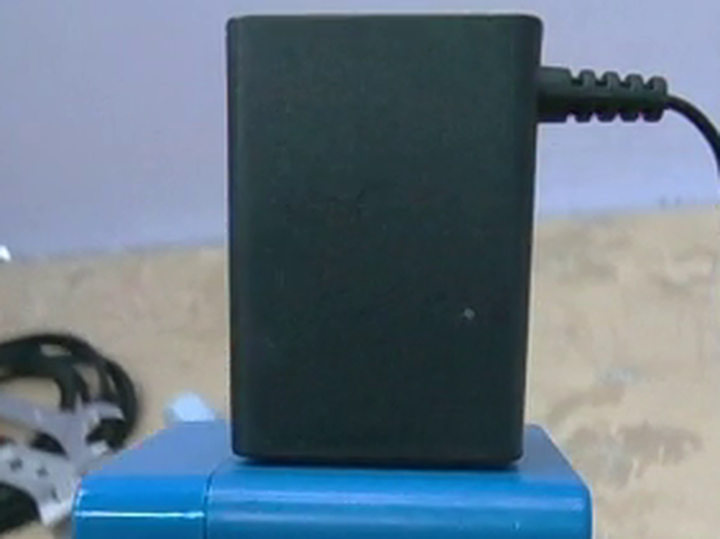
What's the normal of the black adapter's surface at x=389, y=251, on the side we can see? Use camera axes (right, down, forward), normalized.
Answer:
x=-0.03, y=-0.05, z=-1.00
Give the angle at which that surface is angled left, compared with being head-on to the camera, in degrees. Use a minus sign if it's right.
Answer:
0
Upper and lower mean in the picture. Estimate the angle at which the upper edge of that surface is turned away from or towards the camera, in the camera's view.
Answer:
4° away from the camera
